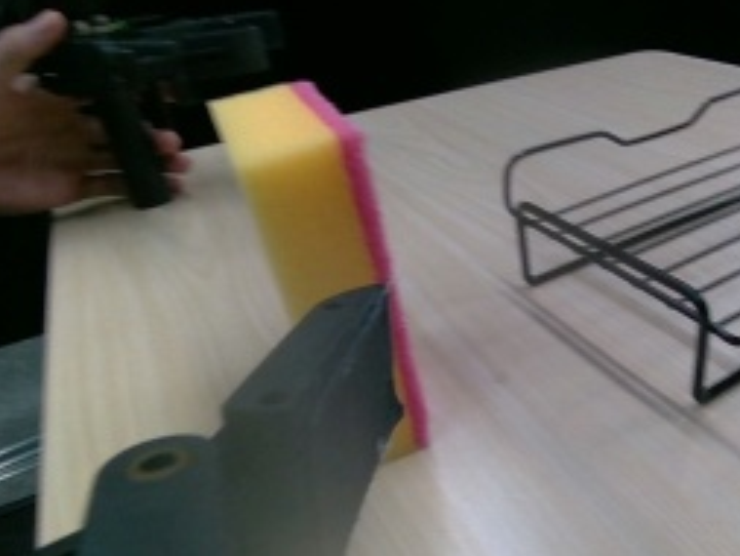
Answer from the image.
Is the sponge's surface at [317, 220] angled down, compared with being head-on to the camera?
yes
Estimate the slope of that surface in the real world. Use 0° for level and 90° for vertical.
88°
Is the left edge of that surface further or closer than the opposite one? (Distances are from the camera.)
closer
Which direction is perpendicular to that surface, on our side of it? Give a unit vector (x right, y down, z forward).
x=0.23, y=0.40, z=-0.89
